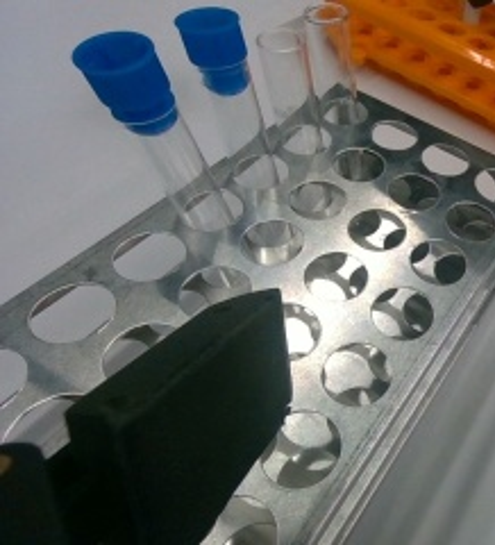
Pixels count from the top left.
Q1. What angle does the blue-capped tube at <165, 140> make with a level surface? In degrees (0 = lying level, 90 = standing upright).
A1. 80 degrees.

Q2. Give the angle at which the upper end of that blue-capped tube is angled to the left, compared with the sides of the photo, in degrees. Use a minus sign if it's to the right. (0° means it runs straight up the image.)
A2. 30

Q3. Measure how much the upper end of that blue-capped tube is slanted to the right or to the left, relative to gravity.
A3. 7 degrees left.

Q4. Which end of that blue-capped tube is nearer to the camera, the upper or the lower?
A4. Upper.

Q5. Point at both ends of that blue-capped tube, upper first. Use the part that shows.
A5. <103, 33> and <216, 229>

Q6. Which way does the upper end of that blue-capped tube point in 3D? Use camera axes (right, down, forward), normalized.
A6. (-0.23, -0.45, -0.86)

